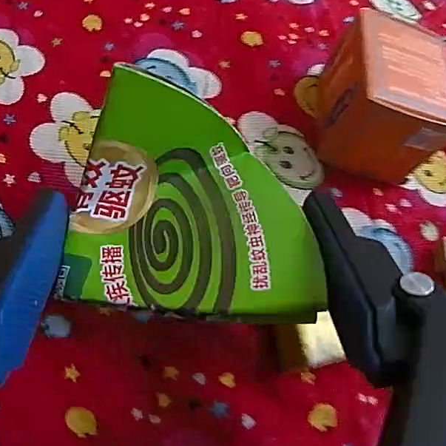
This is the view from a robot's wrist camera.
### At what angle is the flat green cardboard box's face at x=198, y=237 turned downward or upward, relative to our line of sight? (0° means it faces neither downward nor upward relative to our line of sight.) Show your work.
Normal (right, down, forward): (-0.07, -0.30, -0.95)
Result: 16° up.

